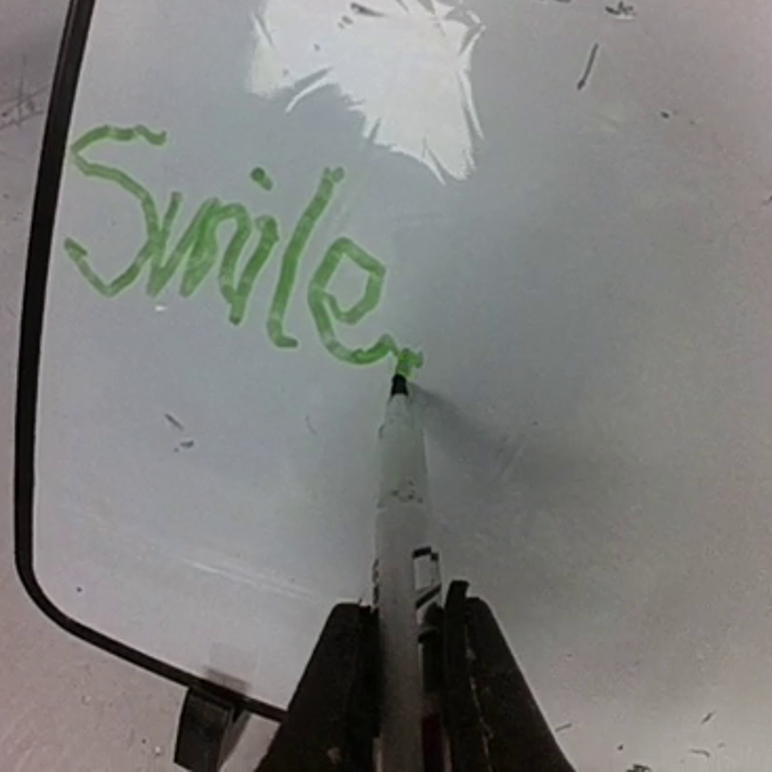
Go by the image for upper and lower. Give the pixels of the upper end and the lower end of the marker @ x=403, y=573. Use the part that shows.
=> x=402, y=375 and x=405, y=771
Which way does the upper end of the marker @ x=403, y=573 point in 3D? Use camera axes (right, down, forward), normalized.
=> [0.02, -0.52, 0.85]
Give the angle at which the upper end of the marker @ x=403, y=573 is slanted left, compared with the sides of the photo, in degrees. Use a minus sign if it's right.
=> 0
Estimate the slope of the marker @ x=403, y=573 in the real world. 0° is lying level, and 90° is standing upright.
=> 26°.
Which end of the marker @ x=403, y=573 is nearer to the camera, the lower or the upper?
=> The lower end.
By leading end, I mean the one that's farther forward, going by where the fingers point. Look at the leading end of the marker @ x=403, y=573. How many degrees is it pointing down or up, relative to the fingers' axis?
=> Down by 4°.
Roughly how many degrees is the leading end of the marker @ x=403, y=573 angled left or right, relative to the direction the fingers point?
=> 0°.
